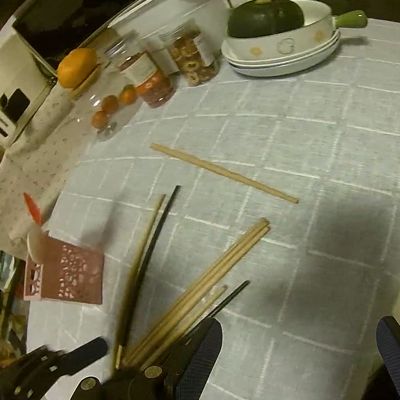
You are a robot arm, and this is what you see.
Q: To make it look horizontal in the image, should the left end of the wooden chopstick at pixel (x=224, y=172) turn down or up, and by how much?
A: Turn it down by 21°.
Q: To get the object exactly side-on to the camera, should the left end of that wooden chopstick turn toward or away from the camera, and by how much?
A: Turn it toward the camera by 43°.
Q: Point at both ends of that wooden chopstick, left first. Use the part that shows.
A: (x=150, y=145) and (x=298, y=202)
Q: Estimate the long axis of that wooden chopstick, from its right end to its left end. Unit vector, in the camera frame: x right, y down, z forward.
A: x=-0.68, y=-0.34, z=0.65
